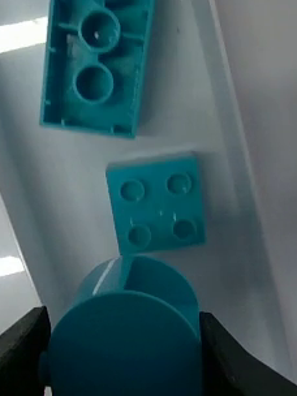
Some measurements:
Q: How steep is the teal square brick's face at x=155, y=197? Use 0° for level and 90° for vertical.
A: 3°
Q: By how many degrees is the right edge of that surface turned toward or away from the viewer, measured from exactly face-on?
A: 5° away from the viewer
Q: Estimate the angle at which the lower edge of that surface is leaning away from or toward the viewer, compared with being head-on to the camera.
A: 10° away from the viewer
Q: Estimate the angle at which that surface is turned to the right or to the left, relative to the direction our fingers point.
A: 5° to the right
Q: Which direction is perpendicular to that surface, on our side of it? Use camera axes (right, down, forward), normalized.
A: [0.07, 0.17, -0.98]
